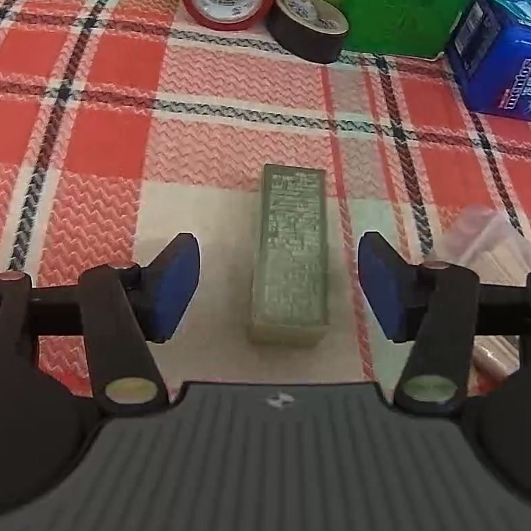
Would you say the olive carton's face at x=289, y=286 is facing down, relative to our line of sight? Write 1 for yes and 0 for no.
0

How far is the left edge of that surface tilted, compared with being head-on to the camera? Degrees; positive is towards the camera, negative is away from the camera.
6

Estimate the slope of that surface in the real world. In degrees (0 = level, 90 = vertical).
12 deg

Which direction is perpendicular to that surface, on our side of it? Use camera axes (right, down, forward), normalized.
x=0.06, y=-0.29, z=-0.95

